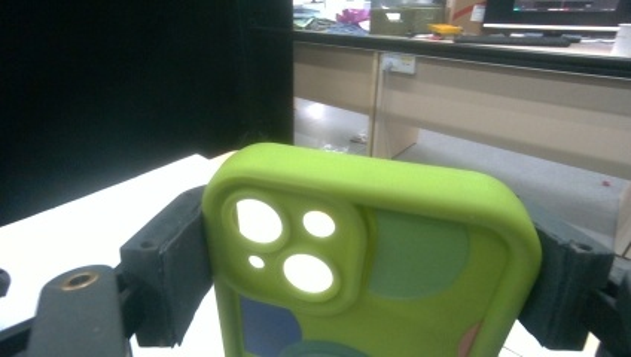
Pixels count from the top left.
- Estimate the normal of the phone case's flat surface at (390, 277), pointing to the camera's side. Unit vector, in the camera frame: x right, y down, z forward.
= (-0.20, 0.37, -0.91)
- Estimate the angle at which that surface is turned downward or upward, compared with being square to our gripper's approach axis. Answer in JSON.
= {"direction": "down", "degrees": 4}
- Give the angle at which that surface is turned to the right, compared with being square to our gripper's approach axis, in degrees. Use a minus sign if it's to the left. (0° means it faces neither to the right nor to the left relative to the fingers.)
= -12
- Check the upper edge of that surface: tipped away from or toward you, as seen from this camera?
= Toward
